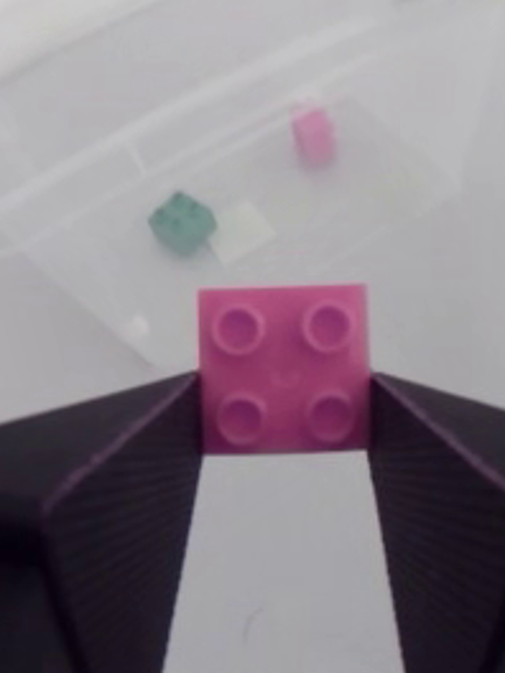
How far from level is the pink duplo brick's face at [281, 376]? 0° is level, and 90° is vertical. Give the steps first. Normal (right, down, forward): [-0.06, -0.01, -1.00]
Up: [-0.20, -0.46, -0.87]
Result: 28 degrees.
